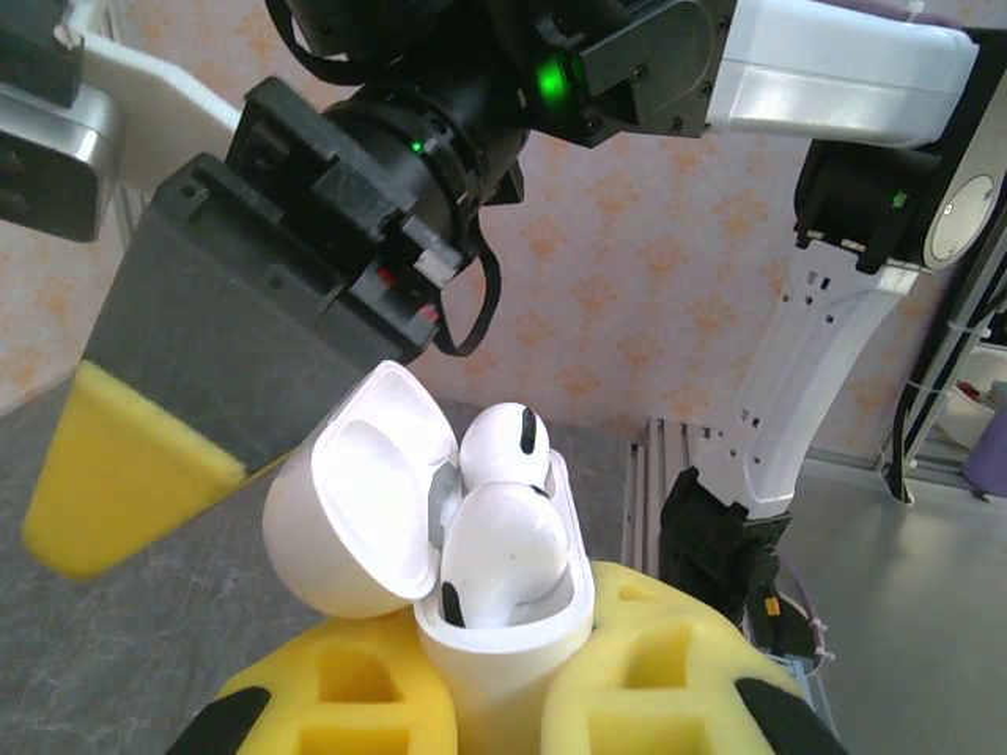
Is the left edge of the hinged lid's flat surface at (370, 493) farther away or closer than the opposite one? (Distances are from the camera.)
Closer.
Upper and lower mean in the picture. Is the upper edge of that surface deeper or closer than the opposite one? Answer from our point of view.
Deeper.
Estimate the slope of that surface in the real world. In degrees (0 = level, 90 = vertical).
40 deg.
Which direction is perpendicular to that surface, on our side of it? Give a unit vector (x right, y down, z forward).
[0.71, -0.54, -0.45]
